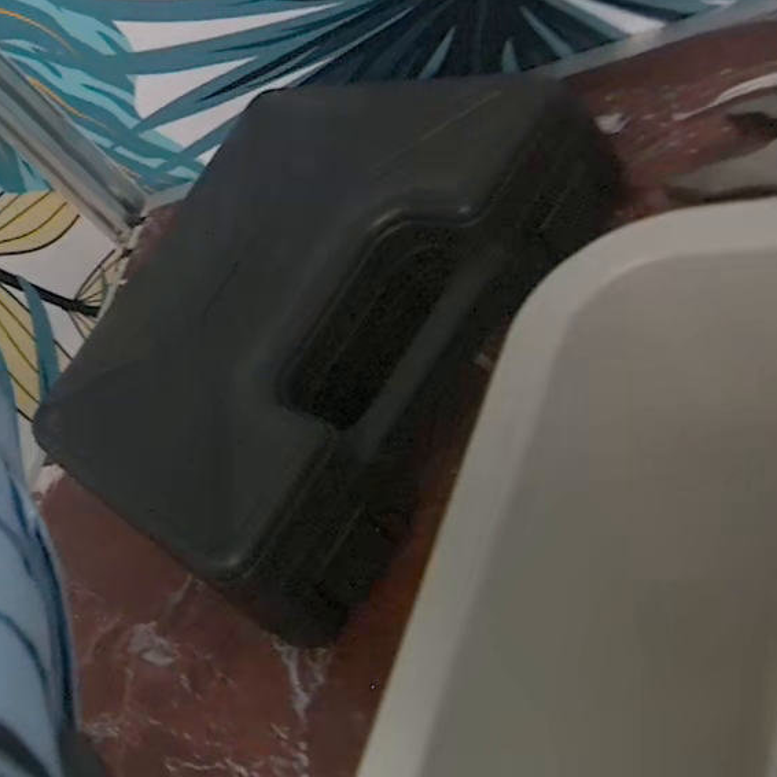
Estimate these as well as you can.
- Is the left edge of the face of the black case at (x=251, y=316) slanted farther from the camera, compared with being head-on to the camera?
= Yep
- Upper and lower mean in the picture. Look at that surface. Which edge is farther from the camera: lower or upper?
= Upper
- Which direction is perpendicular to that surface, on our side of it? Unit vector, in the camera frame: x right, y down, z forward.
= (-0.49, -0.52, -0.69)
